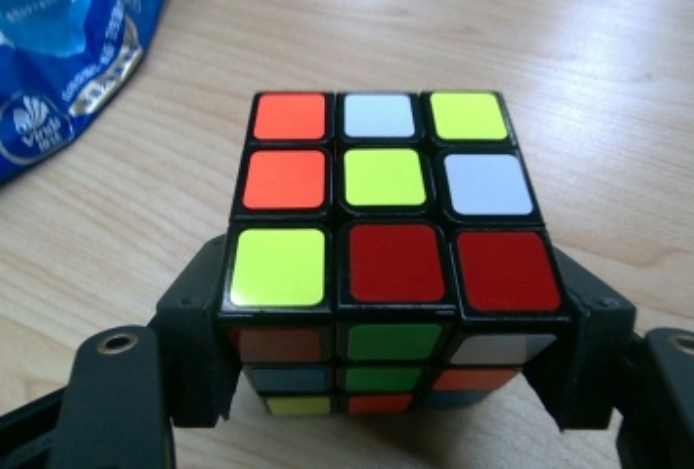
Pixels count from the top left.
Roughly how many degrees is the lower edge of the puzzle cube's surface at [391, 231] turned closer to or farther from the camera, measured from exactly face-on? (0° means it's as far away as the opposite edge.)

32° closer

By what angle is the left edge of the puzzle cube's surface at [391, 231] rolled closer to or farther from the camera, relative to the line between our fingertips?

1° closer

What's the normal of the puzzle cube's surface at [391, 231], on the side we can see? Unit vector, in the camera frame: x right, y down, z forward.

(0.04, -0.53, -0.85)

